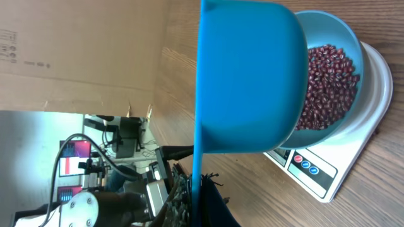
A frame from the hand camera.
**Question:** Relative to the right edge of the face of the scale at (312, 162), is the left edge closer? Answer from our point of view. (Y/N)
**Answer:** N

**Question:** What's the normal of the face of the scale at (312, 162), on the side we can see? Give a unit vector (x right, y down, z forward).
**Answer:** (-0.88, 0.04, -0.48)

